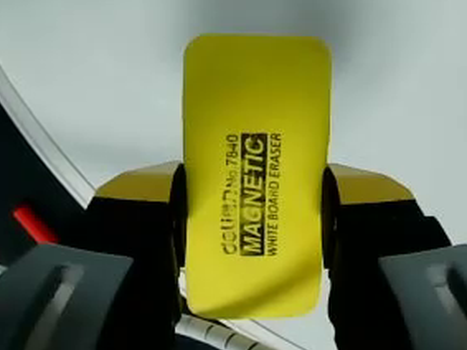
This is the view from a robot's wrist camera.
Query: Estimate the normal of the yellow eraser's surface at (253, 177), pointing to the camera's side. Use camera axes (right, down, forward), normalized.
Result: x=-0.03, y=0.24, z=-0.97
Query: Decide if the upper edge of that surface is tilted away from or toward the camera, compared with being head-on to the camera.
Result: toward
